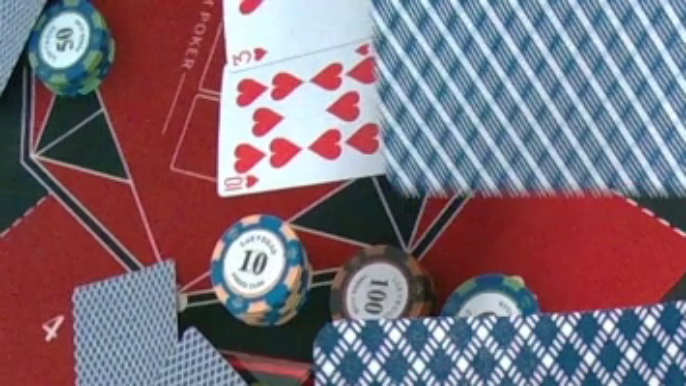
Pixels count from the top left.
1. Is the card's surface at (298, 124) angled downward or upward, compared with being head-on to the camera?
upward
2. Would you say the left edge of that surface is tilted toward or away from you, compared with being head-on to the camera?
away from me
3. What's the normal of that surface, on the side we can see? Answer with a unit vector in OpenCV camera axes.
x=-0.52, y=-0.38, z=-0.76
